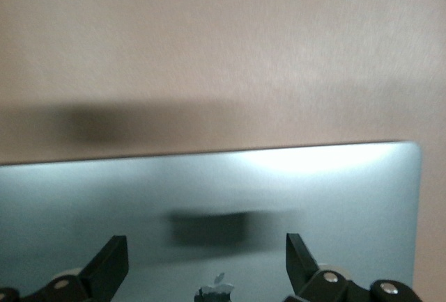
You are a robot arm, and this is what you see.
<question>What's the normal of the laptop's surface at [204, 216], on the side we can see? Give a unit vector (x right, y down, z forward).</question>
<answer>(0.06, 0.20, -0.98)</answer>
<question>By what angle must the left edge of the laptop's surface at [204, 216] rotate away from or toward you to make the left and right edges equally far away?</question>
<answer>0°</answer>
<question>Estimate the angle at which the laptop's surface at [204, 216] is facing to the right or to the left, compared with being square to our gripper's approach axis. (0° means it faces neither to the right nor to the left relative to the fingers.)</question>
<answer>to the right by 4°</answer>
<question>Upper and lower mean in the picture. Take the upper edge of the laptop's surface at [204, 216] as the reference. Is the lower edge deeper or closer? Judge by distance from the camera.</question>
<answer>deeper</answer>
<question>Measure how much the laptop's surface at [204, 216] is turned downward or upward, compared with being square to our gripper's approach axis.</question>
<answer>downward by 4°</answer>
